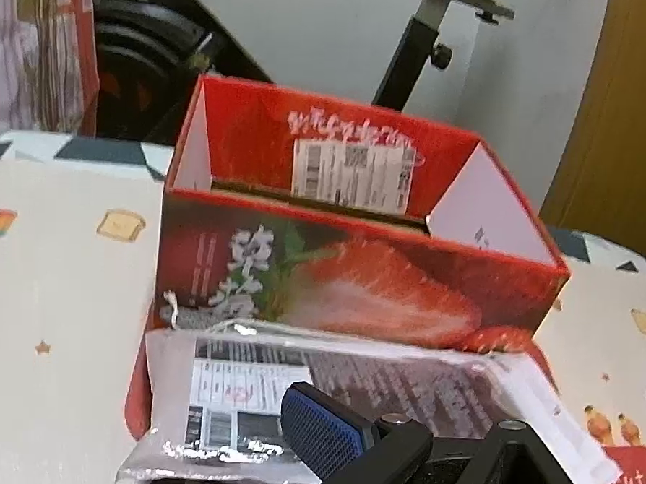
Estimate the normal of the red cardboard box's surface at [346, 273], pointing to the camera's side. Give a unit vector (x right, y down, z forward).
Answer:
[0.06, 0.56, -0.82]
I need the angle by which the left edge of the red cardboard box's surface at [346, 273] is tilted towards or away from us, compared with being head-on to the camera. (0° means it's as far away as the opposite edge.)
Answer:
7 degrees towards
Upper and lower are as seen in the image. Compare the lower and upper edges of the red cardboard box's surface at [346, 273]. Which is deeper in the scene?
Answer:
lower
